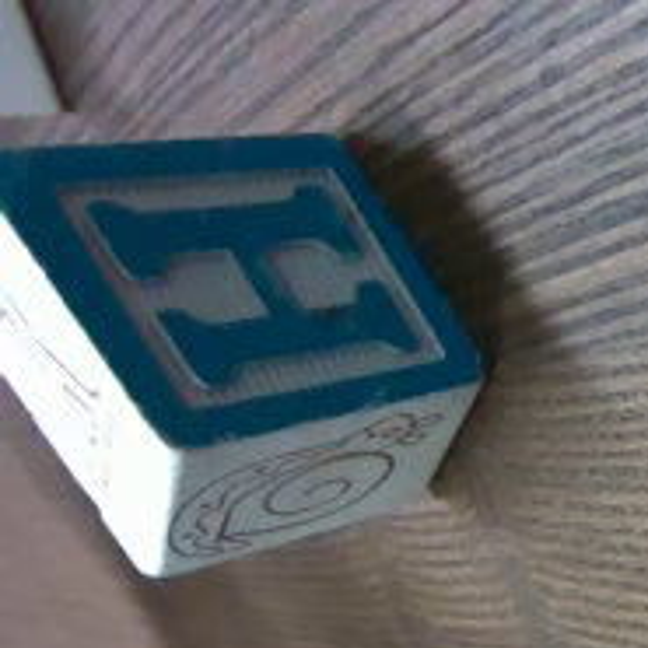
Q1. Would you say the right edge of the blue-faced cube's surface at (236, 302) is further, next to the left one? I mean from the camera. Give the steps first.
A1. Normal (right, down, forward): x=0.18, y=-0.53, z=-0.83
Result: yes

